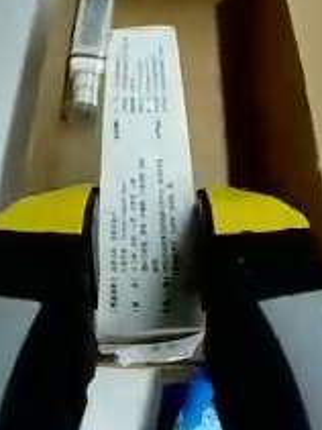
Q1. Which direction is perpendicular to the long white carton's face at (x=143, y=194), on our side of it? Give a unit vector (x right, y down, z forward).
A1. [0.02, -0.39, -0.92]

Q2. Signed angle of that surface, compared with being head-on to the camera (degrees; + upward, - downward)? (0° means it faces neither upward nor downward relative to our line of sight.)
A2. 26

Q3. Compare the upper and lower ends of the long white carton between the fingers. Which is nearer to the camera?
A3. lower

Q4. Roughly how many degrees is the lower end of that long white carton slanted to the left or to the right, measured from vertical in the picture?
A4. 0°

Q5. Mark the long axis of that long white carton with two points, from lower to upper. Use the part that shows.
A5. (x=148, y=343) and (x=147, y=27)

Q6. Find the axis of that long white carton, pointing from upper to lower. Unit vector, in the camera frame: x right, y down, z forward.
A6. [0.02, 0.92, -0.39]

